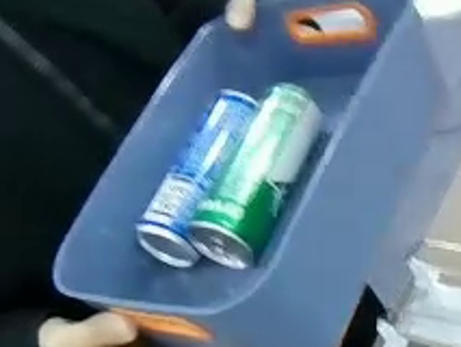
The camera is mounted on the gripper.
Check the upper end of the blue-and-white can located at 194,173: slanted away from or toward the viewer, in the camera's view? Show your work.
Ends: upper 244,93; lower 147,254
Axis, lower to upper (right, down, forward): [0.46, -0.79, 0.41]
Result: away from the viewer

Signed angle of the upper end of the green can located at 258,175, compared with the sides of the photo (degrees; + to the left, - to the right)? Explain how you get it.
Ends: upper 305,90; lower 214,261
Result: -28

